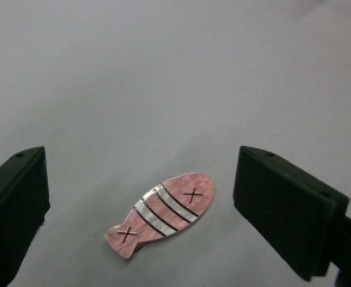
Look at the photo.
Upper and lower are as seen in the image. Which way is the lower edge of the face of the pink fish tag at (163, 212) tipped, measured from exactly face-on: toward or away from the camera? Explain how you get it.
Normal (right, down, forward): (0.14, -0.44, -0.89)
Result: Toward the camera
